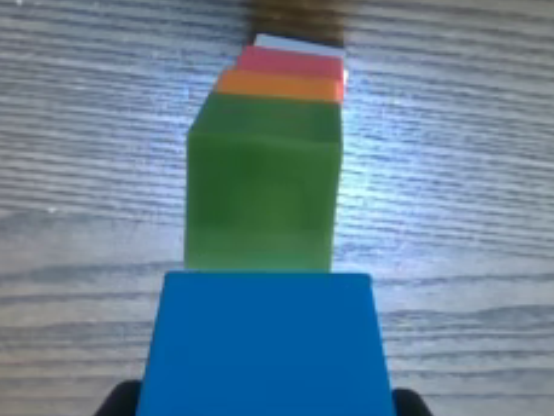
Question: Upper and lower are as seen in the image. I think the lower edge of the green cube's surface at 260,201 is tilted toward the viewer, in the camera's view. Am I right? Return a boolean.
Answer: False

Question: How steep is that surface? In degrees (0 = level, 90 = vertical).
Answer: 3 deg

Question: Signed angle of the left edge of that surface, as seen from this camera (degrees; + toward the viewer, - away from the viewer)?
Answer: -6

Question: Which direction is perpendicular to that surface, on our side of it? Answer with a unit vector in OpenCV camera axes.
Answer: x=-0.08, y=0.34, z=-0.94

